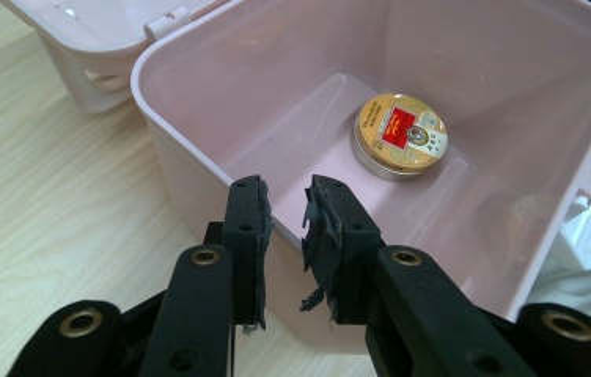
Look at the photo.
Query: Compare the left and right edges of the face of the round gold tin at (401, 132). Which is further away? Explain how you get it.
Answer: Normal (right, down, forward): x=0.14, y=-0.41, z=-0.90
Result: Right.
